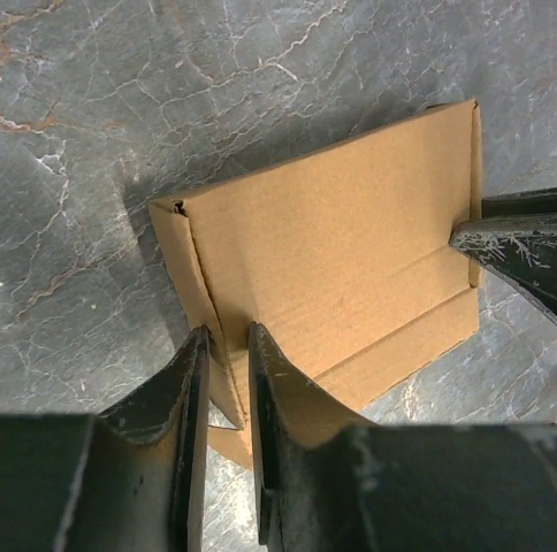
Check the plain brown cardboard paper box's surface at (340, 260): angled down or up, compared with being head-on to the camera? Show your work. Normal (right, down, forward): x=0.55, y=0.26, z=-0.79
Result: down
